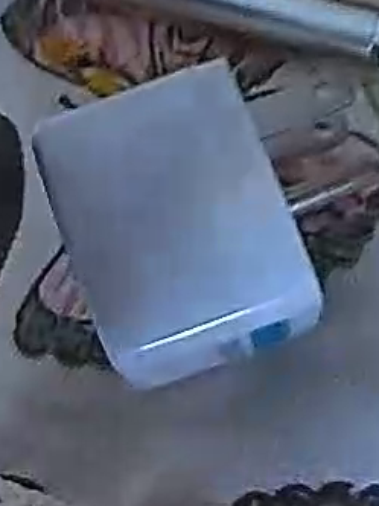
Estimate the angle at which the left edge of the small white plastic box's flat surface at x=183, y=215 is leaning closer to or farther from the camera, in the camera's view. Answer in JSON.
{"direction": "farther", "degrees": 7}
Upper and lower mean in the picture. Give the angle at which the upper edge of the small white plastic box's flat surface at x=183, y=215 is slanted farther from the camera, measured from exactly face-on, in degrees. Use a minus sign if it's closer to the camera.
4
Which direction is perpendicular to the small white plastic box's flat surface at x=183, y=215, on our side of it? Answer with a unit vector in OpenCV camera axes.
x=-0.11, y=-0.04, z=-0.99
